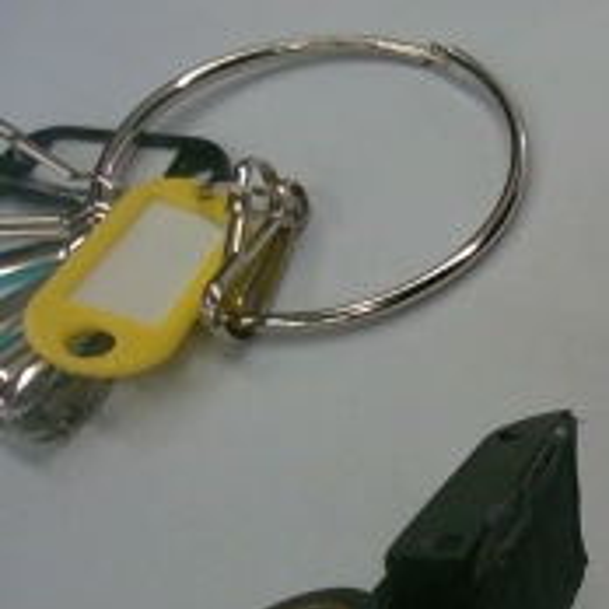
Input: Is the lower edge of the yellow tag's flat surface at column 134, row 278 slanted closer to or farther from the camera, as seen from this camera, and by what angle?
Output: closer by 39°
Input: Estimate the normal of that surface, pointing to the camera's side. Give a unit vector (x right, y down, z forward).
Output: [-0.04, -0.61, -0.79]
